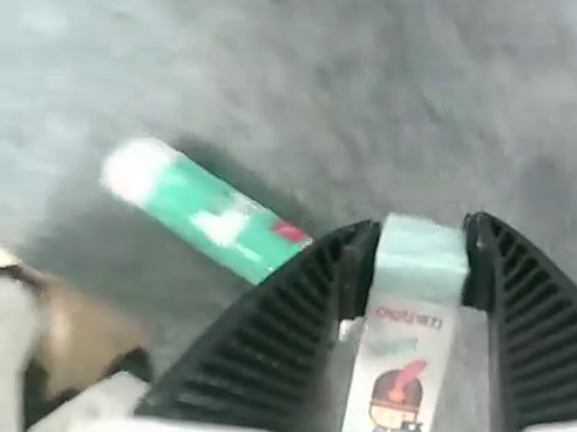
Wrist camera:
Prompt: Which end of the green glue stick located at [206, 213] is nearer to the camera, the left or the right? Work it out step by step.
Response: Ends: right [293, 268]; left [112, 152]
Axis, left to right (right, down, forward): [0.79, 0.52, -0.32]
Result: The right end.

